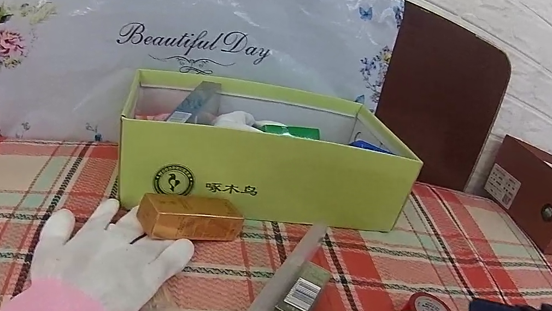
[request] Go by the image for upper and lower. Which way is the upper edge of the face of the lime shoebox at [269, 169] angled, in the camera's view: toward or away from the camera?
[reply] toward
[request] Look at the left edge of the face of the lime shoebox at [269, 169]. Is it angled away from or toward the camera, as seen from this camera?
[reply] toward
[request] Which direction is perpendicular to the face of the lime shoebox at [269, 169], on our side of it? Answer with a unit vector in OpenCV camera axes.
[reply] [0.20, 0.47, -0.86]
